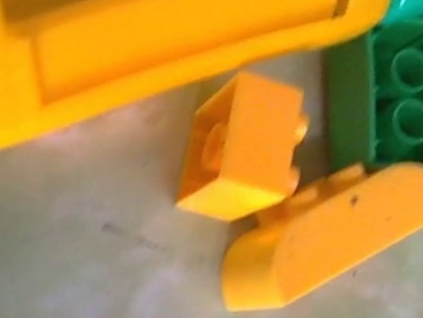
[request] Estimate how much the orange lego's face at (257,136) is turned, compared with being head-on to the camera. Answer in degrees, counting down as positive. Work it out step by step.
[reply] Normal (right, down, forward): (0.41, -0.27, -0.87)
Result: -19
